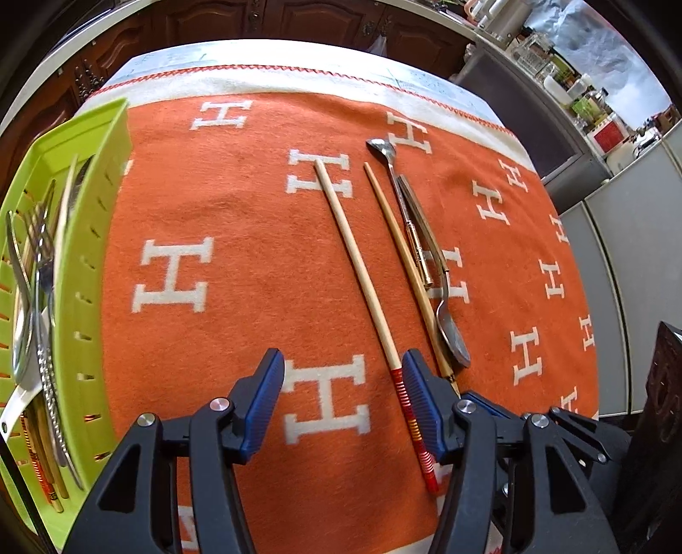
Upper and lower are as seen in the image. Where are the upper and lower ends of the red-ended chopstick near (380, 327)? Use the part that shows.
(317, 159) and (434, 495)
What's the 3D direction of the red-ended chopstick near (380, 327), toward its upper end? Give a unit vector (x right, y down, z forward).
(-0.31, -0.92, 0.25)
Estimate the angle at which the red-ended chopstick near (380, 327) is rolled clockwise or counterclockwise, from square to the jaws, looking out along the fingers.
CCW by 21 degrees.
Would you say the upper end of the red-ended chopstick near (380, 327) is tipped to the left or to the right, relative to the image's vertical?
Left.
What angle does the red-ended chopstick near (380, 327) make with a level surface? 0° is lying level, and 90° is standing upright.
0 degrees.
